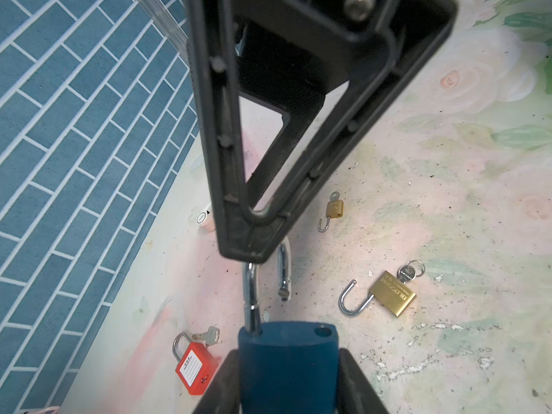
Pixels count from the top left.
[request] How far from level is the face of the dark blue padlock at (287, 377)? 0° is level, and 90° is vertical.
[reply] 46 deg.
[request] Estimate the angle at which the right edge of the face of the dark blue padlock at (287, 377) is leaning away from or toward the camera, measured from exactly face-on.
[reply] Toward the camera by 5 deg.
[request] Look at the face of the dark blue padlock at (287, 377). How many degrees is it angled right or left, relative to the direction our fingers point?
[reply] Left by 5 deg.
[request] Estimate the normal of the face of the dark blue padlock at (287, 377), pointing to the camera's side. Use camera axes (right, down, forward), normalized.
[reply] (-0.12, 0.07, -0.99)
